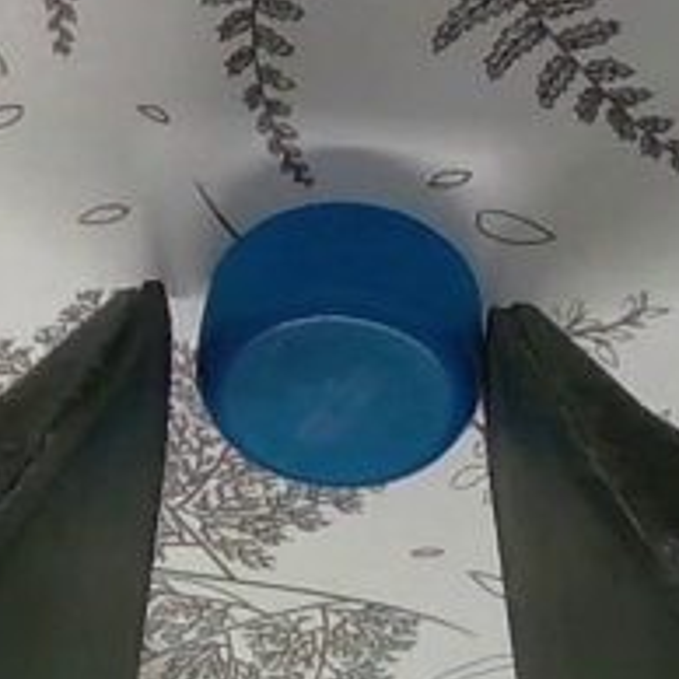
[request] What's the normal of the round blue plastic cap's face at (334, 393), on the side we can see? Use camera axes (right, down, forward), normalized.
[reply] [-0.05, 0.64, -0.76]
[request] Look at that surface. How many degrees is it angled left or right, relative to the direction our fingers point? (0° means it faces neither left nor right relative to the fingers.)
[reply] left by 2 degrees
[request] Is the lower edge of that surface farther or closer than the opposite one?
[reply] farther
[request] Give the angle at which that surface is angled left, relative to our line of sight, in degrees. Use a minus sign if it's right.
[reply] 4
